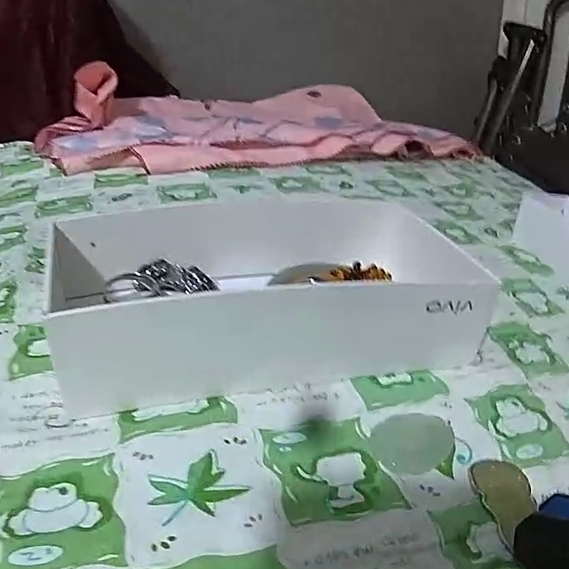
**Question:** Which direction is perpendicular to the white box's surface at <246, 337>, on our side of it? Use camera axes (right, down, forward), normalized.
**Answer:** (0.35, 0.45, -0.82)

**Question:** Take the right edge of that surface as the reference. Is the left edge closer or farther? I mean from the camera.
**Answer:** Closer.

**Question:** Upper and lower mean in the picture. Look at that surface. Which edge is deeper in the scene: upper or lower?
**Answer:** Lower.

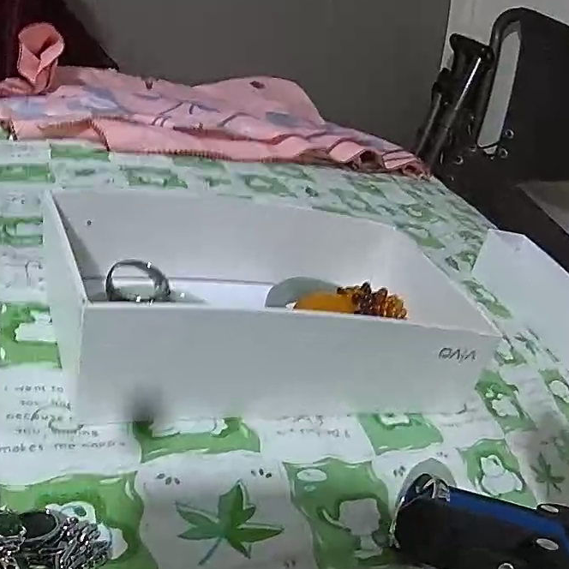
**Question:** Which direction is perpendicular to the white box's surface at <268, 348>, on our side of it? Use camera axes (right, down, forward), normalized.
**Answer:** (0.43, 0.51, -0.74)

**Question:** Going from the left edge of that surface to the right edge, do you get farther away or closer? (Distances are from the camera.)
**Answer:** Farther away.

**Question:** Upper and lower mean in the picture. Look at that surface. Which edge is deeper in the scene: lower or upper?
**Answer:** Lower.

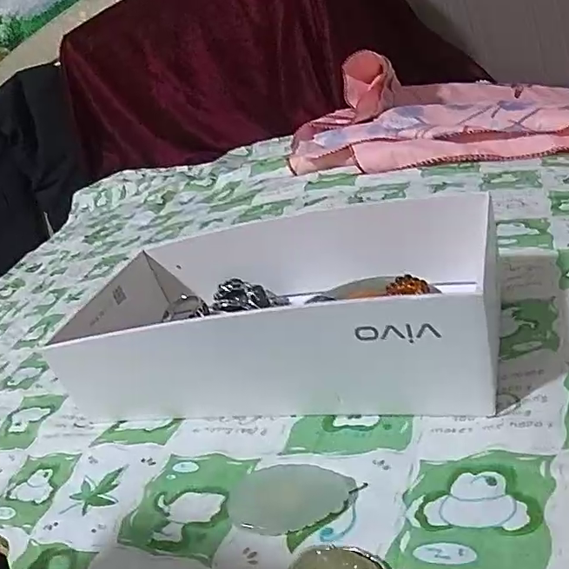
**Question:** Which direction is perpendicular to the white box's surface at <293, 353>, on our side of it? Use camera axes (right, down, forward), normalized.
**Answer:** (-0.33, 0.48, -0.81)

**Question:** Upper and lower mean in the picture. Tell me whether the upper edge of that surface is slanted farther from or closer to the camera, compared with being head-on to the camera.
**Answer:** Closer.

